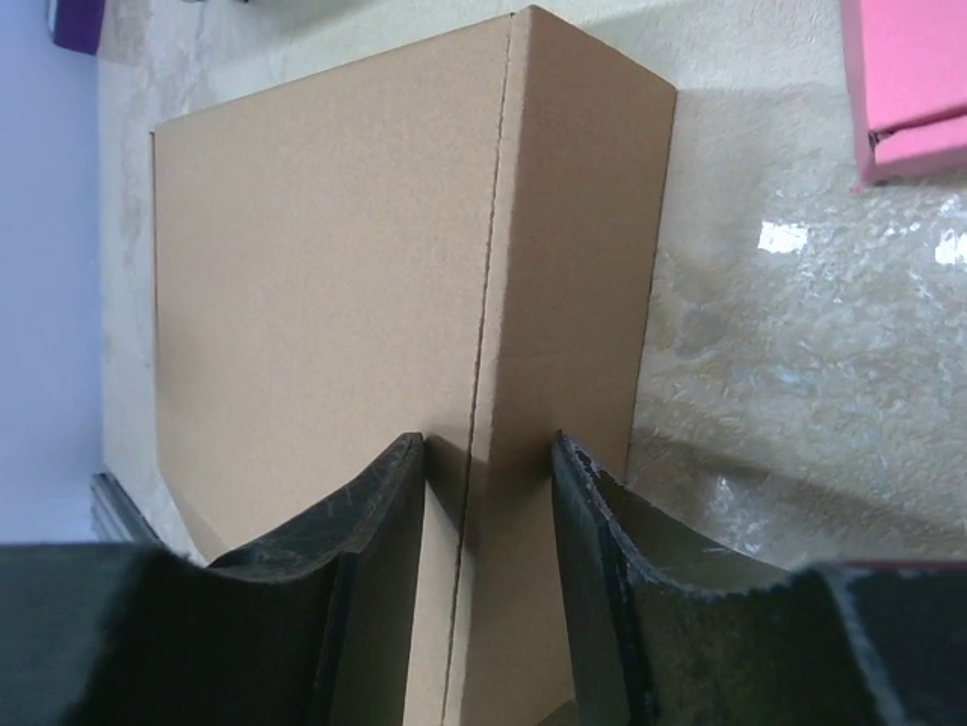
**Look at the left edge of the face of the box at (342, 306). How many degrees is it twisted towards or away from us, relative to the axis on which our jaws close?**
46 degrees away from us

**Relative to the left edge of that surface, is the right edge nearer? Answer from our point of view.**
Yes

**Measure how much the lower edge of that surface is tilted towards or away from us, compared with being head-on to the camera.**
0 degrees

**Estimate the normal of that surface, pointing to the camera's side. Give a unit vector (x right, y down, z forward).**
[-0.73, 0.05, -0.68]

